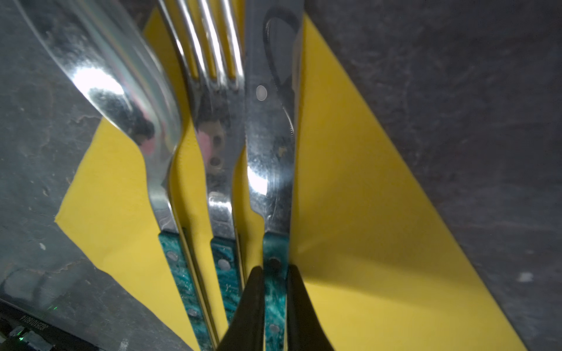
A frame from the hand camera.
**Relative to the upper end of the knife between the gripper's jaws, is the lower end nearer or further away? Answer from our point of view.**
Further away.

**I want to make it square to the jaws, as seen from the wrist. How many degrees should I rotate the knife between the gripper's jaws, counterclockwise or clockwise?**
Turn it 1° clockwise.

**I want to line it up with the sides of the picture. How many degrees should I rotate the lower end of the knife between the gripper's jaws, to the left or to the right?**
Turn it 1° to the left.

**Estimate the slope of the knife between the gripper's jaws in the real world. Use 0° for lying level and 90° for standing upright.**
4°.

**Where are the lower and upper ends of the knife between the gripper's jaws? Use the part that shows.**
[277, 350] and [268, 0]

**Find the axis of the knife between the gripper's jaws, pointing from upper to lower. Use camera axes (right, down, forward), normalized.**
x=0.01, y=0.92, z=0.39

